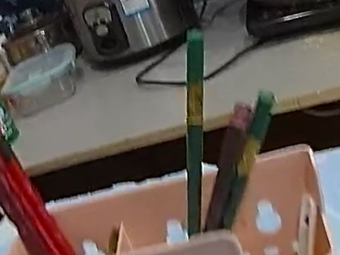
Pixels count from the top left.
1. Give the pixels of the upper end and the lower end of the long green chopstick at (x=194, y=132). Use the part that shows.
(x=195, y=28) and (x=194, y=235)
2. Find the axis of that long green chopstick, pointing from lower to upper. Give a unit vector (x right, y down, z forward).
x=-0.02, y=-0.90, z=-0.44
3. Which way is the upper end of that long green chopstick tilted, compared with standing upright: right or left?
Right.
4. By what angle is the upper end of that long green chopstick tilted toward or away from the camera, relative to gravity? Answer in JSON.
{"direction": "toward", "degrees": 3}
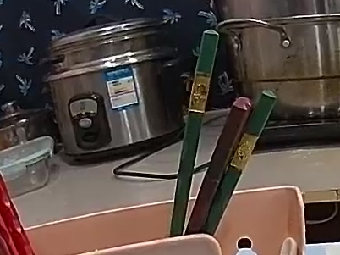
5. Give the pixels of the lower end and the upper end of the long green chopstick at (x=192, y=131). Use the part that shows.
(x=175, y=236) and (x=212, y=29)
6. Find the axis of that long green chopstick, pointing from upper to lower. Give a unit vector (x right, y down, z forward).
x=-0.13, y=0.97, z=0.21
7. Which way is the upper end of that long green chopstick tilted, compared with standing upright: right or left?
Right.
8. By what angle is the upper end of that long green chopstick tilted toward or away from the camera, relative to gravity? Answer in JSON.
{"direction": "none", "degrees": 0}
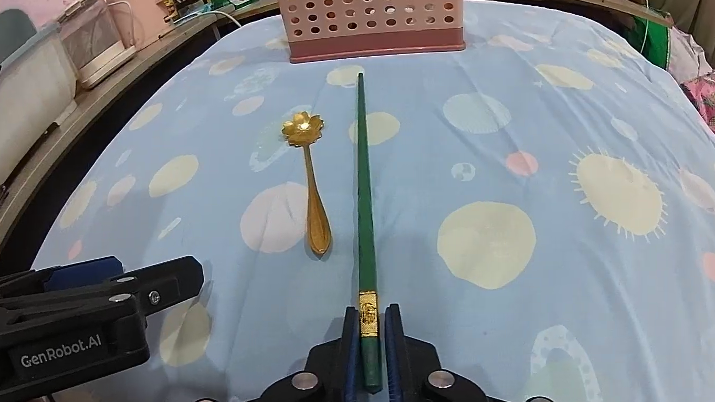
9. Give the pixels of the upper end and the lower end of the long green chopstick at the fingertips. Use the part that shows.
(x=360, y=73) and (x=372, y=392)
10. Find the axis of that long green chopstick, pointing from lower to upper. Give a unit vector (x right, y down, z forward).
x=-0.01, y=-0.72, z=0.70
